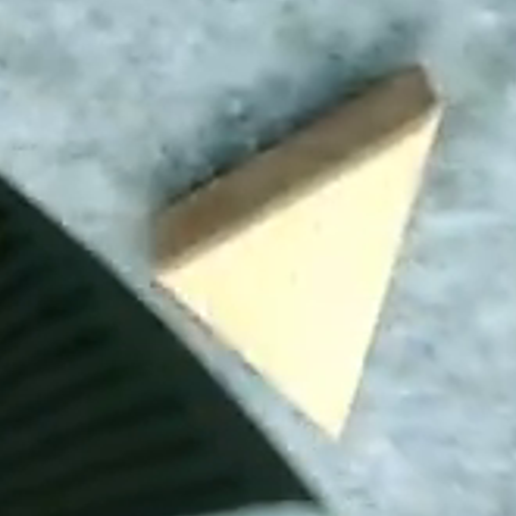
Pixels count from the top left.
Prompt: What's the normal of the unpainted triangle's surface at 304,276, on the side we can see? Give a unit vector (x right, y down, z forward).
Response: x=0.16, y=0.71, z=-0.69

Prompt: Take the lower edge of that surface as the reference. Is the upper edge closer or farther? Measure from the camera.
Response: Closer

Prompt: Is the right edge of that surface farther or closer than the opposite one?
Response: Farther

